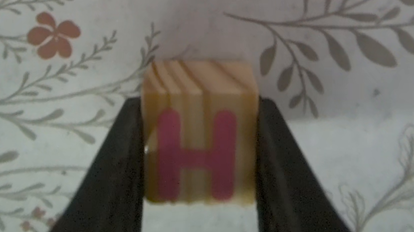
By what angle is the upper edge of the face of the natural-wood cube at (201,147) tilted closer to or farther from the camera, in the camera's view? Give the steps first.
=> Normal (right, down, forward): [0.02, 0.57, -0.82]
Result: 39° closer to the camera
